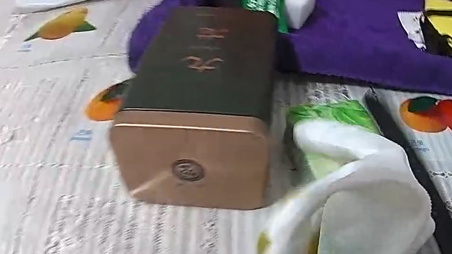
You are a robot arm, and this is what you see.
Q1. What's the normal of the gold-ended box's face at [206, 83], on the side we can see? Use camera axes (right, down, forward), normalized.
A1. [-0.01, -0.70, -0.71]

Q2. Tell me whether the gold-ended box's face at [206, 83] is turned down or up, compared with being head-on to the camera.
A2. Up.

